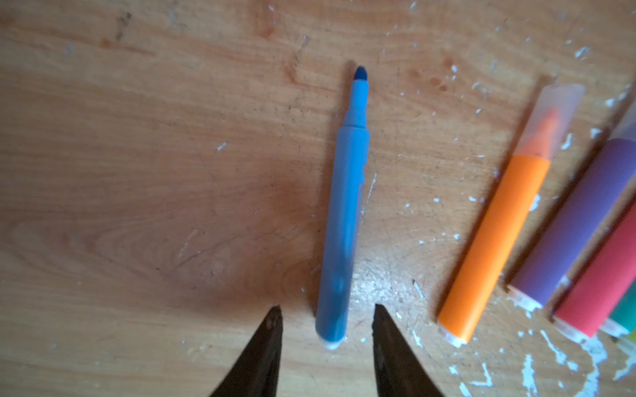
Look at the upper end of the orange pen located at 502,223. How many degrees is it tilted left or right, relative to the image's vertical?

Right by 25 degrees

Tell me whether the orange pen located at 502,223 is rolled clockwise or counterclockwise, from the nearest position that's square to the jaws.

Clockwise

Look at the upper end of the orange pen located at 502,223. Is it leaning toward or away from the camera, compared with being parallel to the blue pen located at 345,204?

Away from the camera

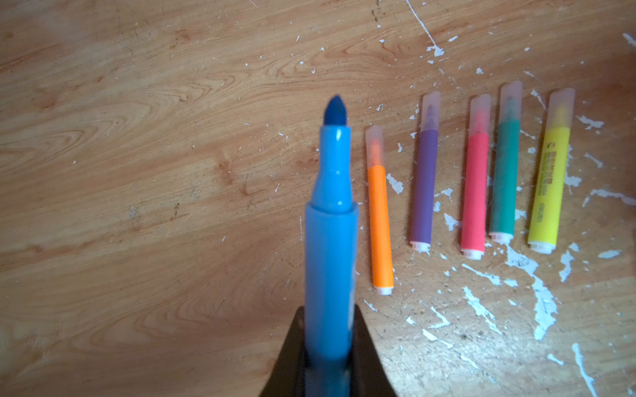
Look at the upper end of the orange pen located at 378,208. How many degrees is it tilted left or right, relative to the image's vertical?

Left by 3 degrees

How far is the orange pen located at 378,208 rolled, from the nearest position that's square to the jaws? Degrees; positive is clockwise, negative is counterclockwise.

0

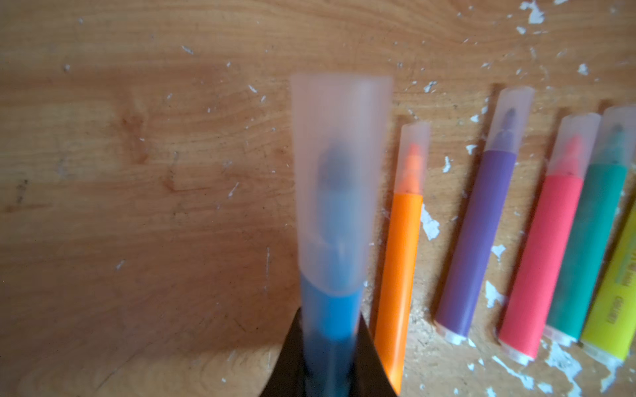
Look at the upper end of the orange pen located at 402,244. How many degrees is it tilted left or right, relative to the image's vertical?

Right by 7 degrees

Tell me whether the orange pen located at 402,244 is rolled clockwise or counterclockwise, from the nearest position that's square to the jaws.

Clockwise

